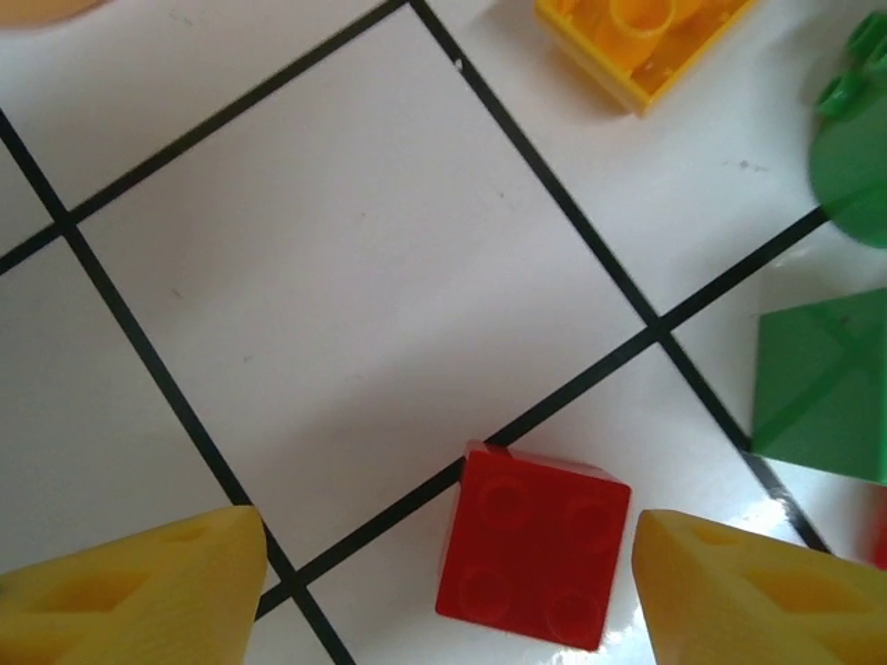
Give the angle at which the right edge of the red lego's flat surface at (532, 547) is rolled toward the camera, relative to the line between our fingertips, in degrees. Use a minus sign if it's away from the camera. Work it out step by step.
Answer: Normal (right, down, forward): [-0.05, -0.11, -0.99]
Line between the fingertips: [1.00, 0.00, 0.00]
Result: 3
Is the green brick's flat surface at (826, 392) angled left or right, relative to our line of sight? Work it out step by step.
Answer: Normal (right, down, forward): [-1.00, -0.10, 0.02]
Result: Left
